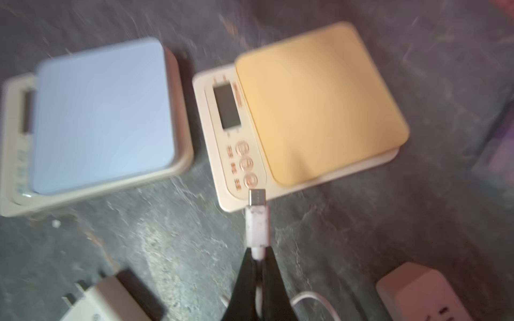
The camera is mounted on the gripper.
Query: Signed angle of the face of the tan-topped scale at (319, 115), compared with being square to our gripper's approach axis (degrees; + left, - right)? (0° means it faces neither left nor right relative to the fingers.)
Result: 2
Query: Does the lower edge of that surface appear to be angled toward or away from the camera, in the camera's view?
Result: Toward the camera
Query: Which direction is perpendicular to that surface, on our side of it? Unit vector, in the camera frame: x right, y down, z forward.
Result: x=-0.01, y=-0.22, z=-0.97
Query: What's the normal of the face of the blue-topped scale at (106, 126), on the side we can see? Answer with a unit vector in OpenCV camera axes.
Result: x=0.00, y=-0.21, z=-0.98
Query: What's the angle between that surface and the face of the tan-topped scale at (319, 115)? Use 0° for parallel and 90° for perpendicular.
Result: 1°
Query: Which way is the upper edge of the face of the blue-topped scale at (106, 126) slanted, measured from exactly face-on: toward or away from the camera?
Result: Away from the camera
